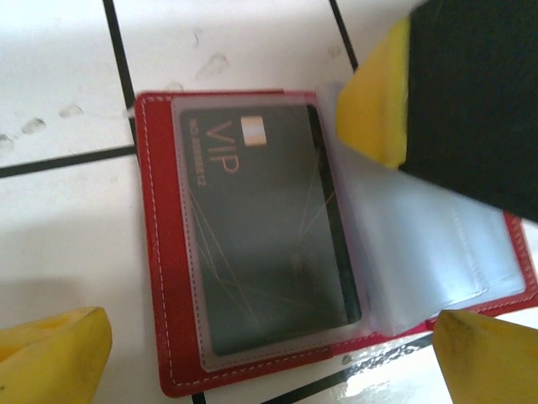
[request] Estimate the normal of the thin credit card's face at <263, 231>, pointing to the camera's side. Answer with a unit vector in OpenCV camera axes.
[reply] [0.24, -0.22, -0.95]
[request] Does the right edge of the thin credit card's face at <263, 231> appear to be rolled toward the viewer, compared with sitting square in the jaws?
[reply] Nope
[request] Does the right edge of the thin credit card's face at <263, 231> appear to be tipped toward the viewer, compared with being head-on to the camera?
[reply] Nope
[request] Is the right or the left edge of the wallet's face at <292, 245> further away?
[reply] The right edge
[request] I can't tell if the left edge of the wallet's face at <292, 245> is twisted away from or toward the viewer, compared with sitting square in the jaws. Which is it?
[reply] Toward the viewer
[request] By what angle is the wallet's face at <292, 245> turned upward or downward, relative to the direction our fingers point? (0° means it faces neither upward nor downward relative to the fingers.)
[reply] Upward by 39 degrees
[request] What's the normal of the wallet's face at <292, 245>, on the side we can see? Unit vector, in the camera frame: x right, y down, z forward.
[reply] [0.20, -0.21, -0.96]
